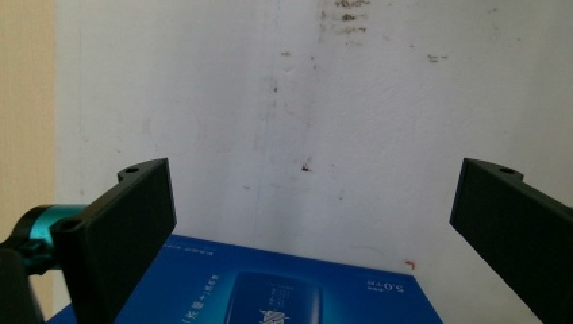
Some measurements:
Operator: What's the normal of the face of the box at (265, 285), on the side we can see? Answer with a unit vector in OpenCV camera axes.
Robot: x=0.15, y=-0.98, z=-0.14
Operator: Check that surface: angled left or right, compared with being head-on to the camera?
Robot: Right
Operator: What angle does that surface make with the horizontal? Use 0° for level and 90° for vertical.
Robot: 89 deg
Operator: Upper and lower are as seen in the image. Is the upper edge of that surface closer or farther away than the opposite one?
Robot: Farther away
